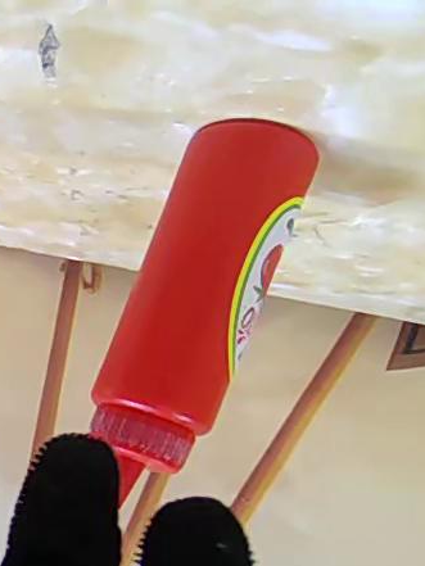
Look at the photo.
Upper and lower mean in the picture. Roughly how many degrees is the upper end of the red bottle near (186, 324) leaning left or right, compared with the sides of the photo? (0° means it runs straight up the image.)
right by 19°
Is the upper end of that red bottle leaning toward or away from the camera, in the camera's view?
away from the camera
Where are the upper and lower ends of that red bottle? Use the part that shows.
(258, 120) and (124, 500)
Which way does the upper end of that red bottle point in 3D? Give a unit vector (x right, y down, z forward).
(0.24, -0.92, 0.32)
